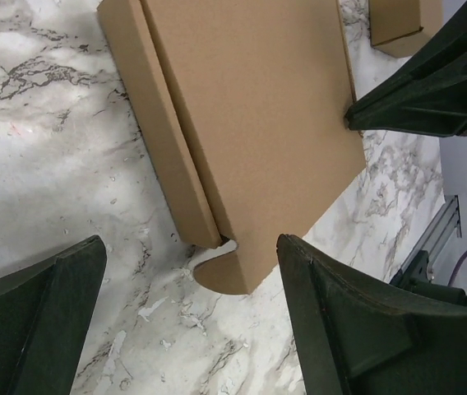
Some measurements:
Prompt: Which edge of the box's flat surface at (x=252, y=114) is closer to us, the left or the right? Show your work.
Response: Normal (right, down, forward): [0.73, -0.04, -0.68]
Result: Left.

